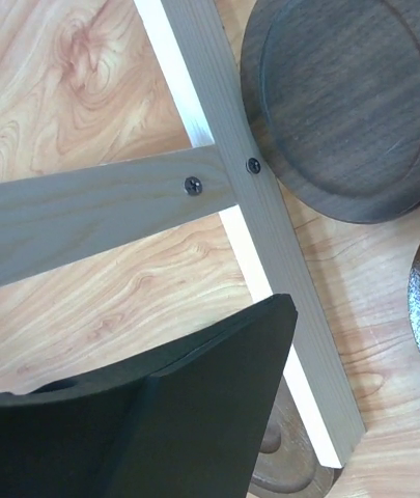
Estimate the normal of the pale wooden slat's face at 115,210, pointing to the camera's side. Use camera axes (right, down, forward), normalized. x=0.61, y=-0.07, z=-0.79
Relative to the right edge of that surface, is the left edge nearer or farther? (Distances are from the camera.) Nearer
